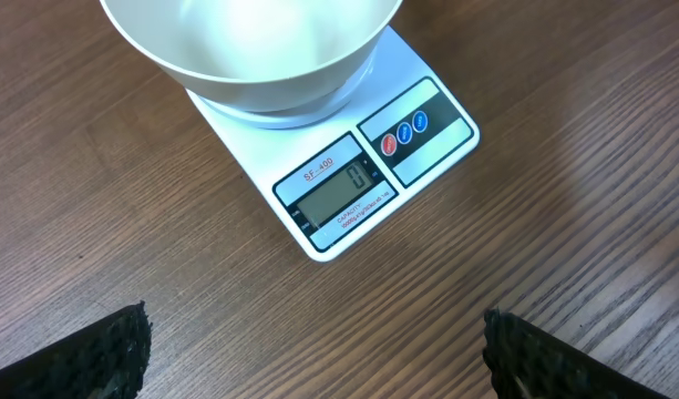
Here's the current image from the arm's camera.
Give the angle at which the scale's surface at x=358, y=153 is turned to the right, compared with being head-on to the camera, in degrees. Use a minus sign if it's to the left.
10
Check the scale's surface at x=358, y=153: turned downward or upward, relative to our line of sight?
Up.
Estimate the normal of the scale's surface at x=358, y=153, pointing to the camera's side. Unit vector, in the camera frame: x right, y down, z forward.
(0.11, -0.16, -0.98)
